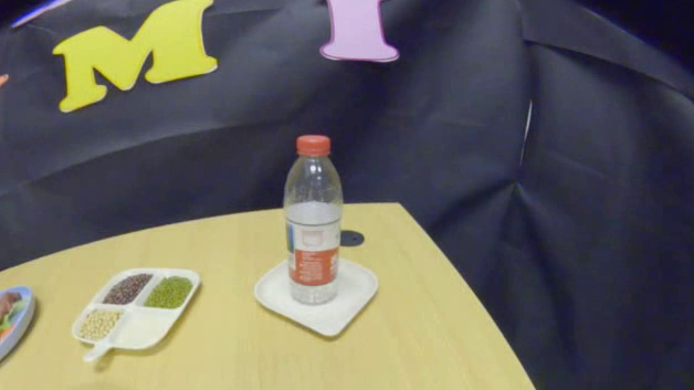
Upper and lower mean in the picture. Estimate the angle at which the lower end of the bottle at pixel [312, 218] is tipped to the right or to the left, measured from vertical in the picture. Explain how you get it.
Ends: lower [313, 304]; upper [312, 135]
Result: 0 deg
